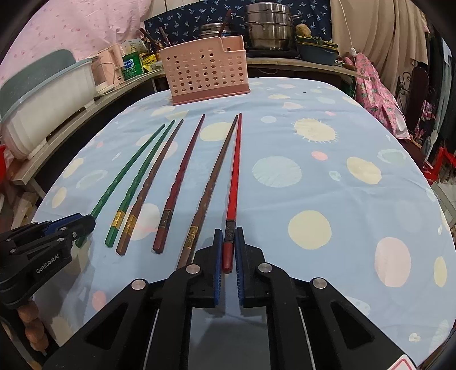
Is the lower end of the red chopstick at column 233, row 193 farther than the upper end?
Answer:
No.
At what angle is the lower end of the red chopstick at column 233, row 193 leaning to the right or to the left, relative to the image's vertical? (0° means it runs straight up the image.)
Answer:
5° left.
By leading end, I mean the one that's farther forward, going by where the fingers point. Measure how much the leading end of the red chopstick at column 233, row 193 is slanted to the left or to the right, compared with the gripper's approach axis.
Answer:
6° right.
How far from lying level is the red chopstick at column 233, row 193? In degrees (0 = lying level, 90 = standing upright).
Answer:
1°.
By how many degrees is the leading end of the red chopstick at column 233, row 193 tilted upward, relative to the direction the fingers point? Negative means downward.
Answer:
33
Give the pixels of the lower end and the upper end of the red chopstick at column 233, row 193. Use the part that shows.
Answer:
column 225, row 273 and column 240, row 113
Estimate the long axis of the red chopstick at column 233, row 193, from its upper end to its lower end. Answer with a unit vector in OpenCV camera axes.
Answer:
[-0.09, 0.72, -0.69]
